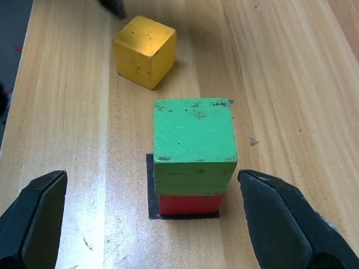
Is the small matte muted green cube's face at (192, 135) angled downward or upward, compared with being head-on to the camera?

up

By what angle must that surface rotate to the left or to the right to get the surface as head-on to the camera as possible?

turn it 7 degrees left

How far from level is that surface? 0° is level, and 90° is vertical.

1 degree

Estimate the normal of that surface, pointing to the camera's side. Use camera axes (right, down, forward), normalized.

(0.07, -0.57, -0.82)

